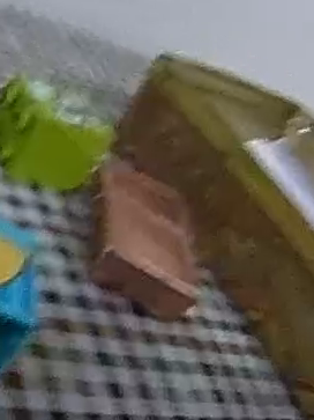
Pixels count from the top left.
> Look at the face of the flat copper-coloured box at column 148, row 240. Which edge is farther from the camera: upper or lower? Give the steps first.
Normal (right, down, forward): (0.56, -0.72, -0.41)
Result: the upper edge
